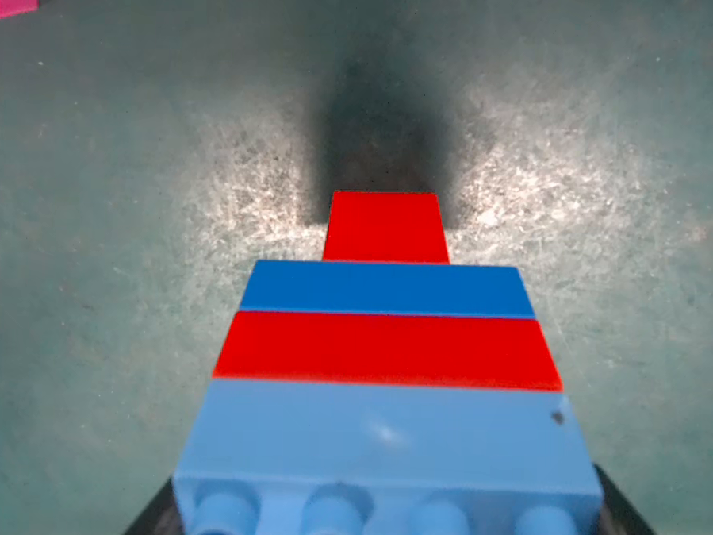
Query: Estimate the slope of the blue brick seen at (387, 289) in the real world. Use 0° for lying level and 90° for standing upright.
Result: 3°.
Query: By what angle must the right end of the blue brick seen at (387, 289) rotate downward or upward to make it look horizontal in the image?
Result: Turn it 1° up.
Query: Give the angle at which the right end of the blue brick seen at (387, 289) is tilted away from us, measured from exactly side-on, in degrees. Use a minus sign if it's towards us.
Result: 4
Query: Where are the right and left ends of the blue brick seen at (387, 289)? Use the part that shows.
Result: (534, 292) and (241, 285)
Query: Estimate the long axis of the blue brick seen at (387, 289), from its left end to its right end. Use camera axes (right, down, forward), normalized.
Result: [1.00, 0.02, 0.00]
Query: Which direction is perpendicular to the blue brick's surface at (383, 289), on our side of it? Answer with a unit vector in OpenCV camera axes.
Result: [0.02, -0.78, -0.63]
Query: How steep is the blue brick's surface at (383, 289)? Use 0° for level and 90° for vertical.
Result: 82°.
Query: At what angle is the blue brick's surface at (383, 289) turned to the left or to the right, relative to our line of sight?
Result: 4° right.
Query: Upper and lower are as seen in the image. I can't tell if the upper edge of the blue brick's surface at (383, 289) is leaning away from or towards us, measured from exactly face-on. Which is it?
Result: Away.
